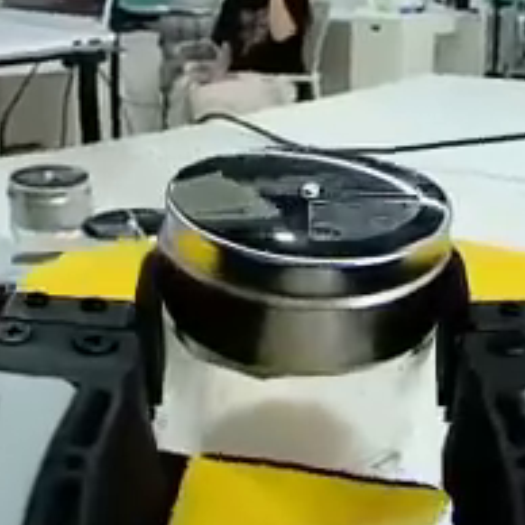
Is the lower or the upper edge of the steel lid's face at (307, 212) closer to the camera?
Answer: The lower edge.
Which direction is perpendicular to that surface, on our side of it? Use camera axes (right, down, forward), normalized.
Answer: [0.03, -0.82, -0.58]
